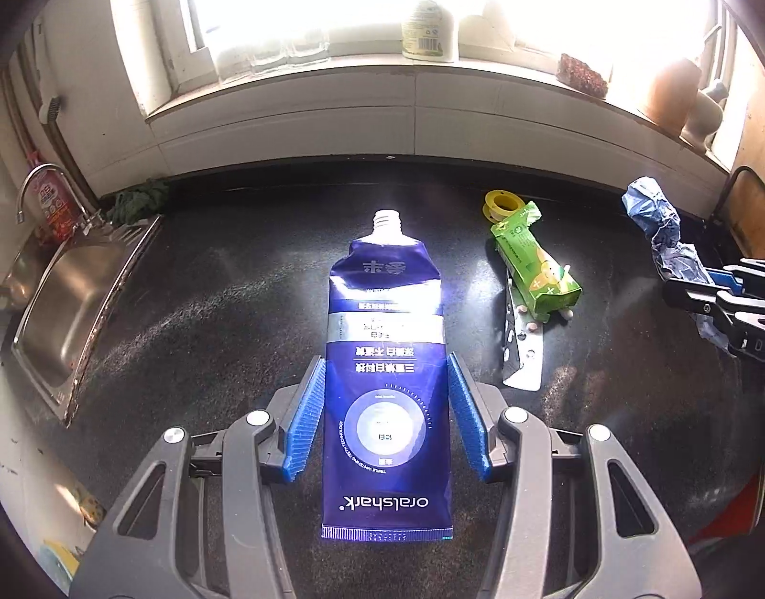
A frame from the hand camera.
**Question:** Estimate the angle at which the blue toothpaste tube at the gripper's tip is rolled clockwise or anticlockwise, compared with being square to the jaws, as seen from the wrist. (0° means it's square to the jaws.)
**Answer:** Clockwise by 2°

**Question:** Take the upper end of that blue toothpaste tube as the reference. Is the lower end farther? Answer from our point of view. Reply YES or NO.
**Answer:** NO

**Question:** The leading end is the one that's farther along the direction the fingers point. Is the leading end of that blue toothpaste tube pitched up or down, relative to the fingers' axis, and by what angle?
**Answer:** Up by 51°

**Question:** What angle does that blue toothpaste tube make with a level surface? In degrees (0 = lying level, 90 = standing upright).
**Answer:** 12°

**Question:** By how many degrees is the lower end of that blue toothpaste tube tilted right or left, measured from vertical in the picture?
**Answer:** Left by 1°

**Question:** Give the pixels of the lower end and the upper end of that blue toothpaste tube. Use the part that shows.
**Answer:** [383, 542] and [391, 210]

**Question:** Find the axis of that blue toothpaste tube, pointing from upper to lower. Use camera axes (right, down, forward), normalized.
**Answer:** x=-0.03, y=0.93, z=-0.37

